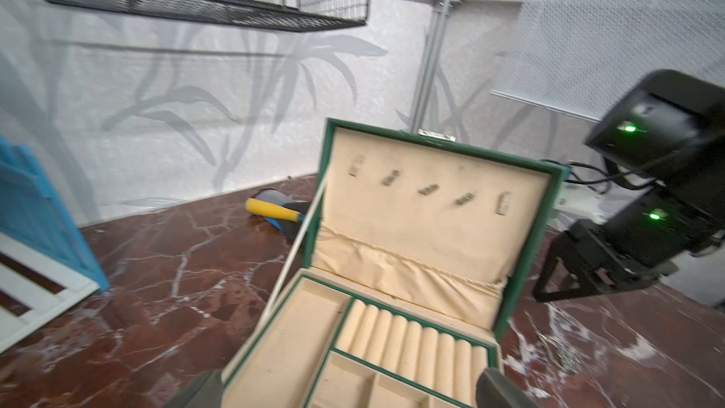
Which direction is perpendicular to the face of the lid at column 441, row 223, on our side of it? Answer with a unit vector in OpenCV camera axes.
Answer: [-0.23, 0.09, -0.97]
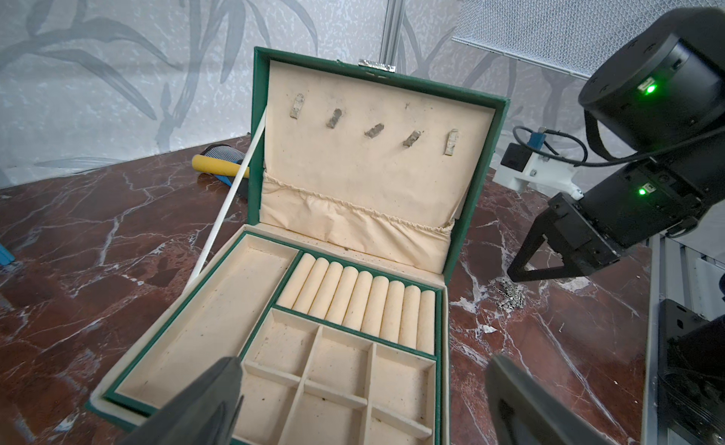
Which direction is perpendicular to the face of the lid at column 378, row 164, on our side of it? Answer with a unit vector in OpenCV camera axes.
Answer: [-0.16, 0.29, -0.94]
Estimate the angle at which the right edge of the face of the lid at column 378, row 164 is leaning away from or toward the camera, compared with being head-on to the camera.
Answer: 6 deg toward the camera.
